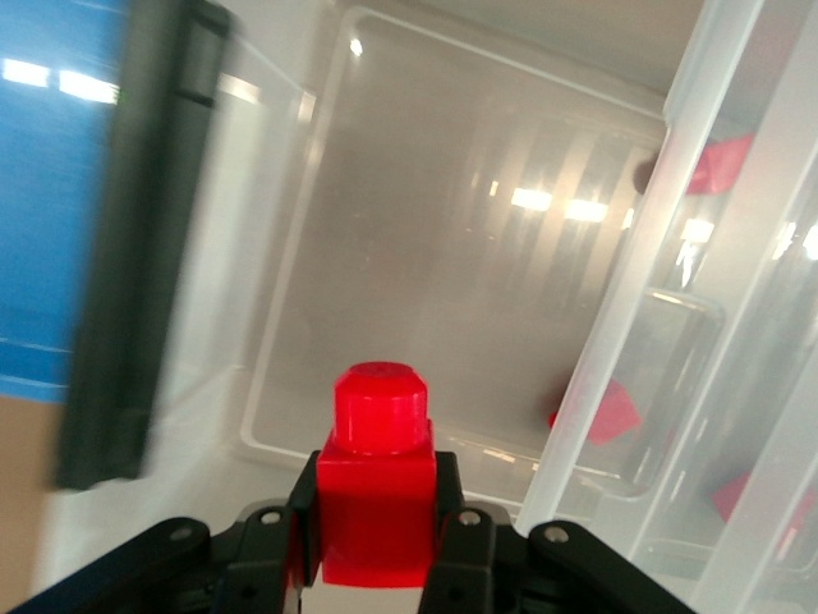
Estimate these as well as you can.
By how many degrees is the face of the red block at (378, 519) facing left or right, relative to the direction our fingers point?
Left by 3°
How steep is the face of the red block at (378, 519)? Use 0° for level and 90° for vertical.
12°
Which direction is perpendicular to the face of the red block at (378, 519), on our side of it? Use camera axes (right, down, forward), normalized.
(-0.06, 0.05, -1.00)
